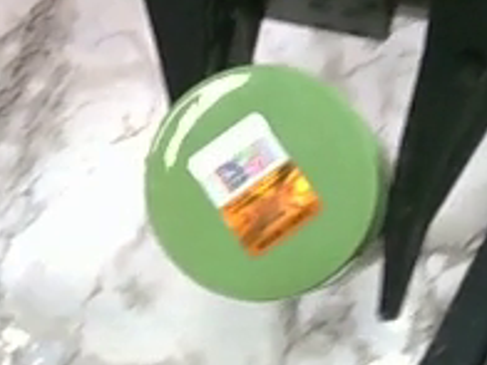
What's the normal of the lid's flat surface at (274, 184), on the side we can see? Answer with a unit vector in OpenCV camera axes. [-0.19, -0.10, -0.98]
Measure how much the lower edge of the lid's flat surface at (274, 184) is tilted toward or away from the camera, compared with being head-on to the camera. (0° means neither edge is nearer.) toward by 6 deg
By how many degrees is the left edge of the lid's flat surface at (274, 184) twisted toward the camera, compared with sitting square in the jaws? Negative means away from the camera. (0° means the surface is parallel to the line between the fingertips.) -7
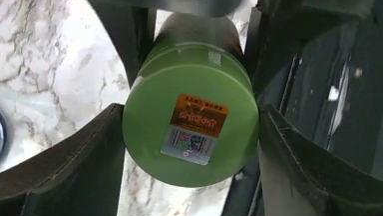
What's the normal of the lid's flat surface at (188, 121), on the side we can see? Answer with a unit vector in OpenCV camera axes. [-0.03, 0.40, -0.92]
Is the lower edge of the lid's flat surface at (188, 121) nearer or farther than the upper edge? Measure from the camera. farther
